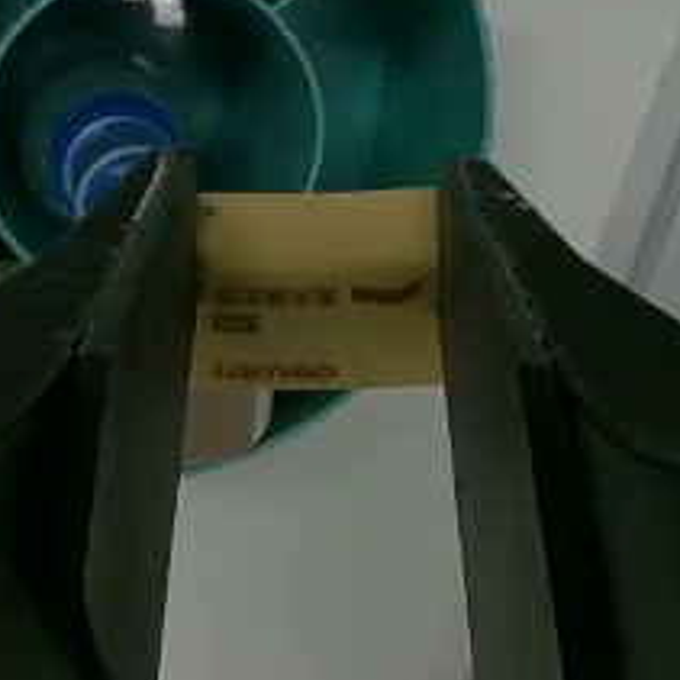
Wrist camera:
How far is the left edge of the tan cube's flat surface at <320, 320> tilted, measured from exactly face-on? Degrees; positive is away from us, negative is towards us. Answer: -1
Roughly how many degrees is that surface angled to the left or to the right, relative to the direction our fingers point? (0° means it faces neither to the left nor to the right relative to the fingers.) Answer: right by 2 degrees
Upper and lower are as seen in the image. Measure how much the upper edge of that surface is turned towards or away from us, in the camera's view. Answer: towards by 25 degrees
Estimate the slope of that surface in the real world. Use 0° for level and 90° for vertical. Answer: 16 degrees
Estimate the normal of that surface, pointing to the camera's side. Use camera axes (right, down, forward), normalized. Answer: (0.03, 0.44, -0.90)
